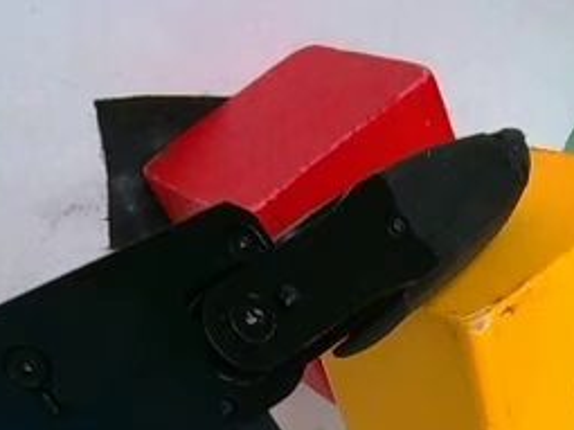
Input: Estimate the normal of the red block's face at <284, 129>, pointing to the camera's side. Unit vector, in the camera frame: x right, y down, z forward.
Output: [-0.45, -0.78, -0.44]
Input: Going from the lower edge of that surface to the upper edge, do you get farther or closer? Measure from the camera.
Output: Farther
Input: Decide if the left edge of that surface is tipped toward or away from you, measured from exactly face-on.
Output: Away from me
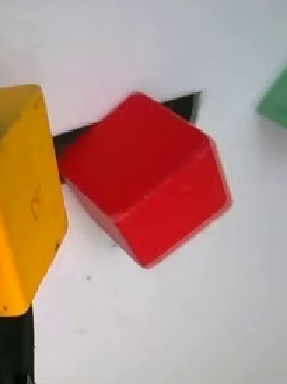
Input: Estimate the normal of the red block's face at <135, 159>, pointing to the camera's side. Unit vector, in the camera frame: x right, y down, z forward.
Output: [-0.27, -0.53, -0.80]
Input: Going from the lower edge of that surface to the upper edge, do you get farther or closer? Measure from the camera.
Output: Farther
